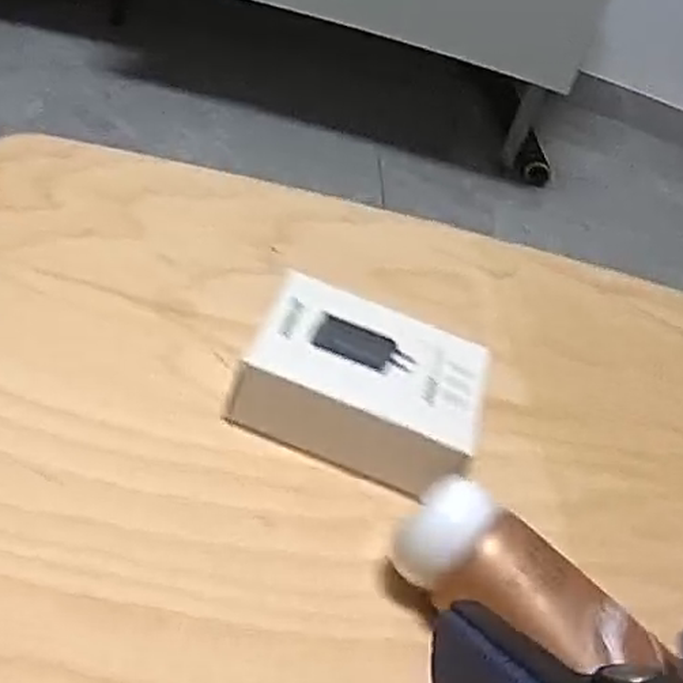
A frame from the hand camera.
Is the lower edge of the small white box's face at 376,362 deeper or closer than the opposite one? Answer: closer
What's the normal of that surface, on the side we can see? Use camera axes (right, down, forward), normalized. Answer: (0.30, -0.76, -0.58)
